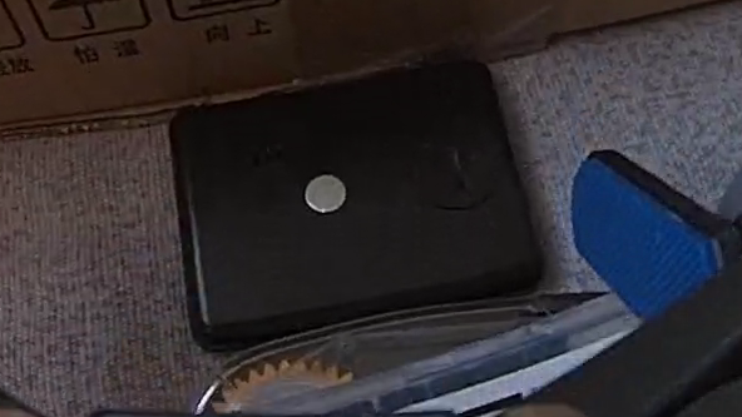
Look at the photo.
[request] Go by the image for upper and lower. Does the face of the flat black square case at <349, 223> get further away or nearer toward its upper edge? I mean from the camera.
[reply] Further away.
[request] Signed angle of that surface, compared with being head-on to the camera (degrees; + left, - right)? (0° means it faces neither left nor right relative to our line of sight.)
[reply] 1
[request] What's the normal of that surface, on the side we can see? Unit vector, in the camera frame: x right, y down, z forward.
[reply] [0.00, -0.37, -0.93]
